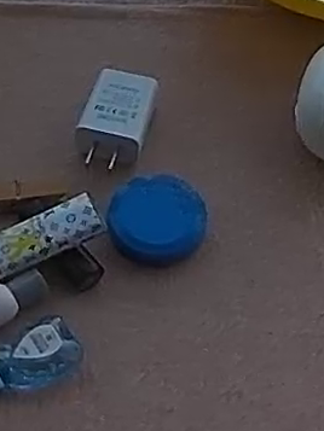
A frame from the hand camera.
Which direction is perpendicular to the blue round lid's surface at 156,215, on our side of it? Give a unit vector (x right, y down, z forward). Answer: (0.09, -0.51, -0.85)
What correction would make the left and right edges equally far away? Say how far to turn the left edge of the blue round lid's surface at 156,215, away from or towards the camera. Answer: turn it 6° away from the camera
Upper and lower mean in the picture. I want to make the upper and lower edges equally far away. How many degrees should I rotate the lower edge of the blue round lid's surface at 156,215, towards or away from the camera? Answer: turn it 31° away from the camera
